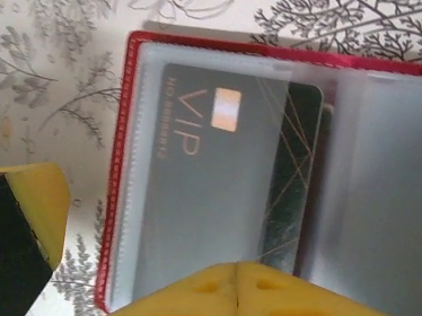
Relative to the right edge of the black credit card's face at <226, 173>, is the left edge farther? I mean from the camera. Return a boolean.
True
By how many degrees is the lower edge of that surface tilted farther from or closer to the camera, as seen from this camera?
Farther by 6 degrees.
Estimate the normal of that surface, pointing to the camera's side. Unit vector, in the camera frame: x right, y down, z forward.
[-0.65, 0.05, -0.76]
